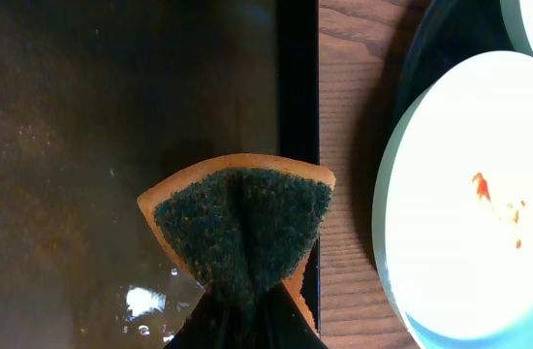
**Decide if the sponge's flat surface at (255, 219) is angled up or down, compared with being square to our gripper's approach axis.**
up

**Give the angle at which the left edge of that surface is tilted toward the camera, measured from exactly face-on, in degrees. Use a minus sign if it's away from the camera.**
5

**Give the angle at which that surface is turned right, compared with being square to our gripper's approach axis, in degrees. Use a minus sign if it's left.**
4

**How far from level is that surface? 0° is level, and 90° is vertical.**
20°

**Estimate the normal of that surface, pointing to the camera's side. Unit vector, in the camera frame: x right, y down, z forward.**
(0.12, -0.25, -0.96)

